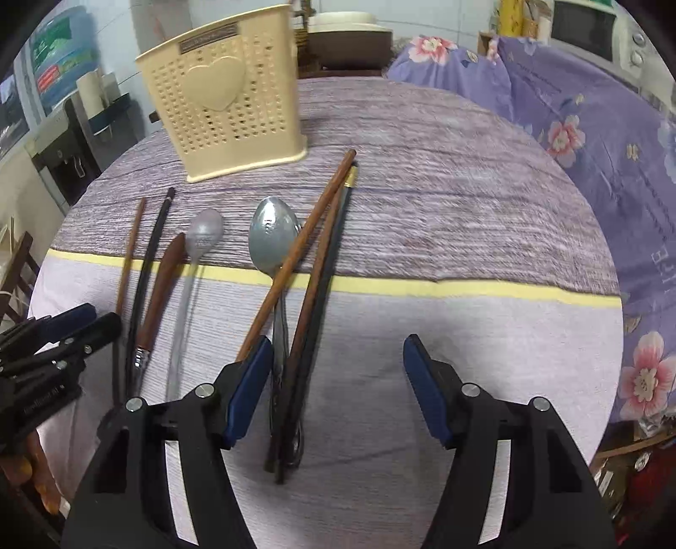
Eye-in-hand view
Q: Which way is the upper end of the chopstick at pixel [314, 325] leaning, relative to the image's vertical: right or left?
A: Right.
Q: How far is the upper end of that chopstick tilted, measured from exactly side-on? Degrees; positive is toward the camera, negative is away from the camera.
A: -34
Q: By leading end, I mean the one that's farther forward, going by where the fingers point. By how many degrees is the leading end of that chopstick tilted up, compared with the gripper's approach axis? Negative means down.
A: 40
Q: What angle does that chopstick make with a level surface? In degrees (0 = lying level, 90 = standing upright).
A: 1°.
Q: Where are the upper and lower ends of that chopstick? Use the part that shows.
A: [353, 166] and [278, 483]
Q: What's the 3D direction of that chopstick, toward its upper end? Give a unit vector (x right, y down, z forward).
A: x=0.17, y=-0.81, z=0.56
